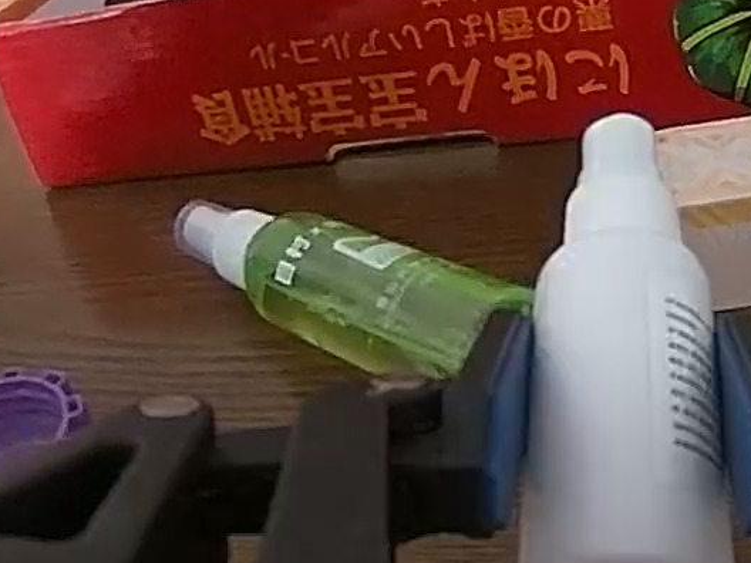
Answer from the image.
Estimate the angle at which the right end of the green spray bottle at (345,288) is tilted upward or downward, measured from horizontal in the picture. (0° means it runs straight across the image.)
20° downward

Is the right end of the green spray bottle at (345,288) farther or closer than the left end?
closer

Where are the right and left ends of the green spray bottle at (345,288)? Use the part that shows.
(518,348) and (175,222)

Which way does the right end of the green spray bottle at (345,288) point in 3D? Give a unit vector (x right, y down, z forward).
(0.64, 0.22, -0.73)

